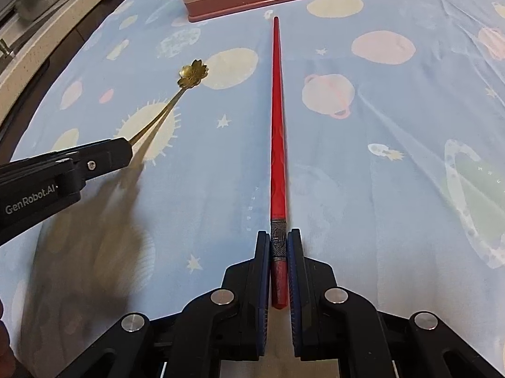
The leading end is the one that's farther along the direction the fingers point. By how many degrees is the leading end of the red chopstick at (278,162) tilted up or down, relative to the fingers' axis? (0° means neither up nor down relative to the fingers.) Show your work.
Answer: Ends: upper (276,17); lower (280,308)
Axis, lower to upper (right, down, forward): [0.04, -0.85, 0.52]
Fingers: [0.09, -0.32, 0.94]
Result: 40 degrees up
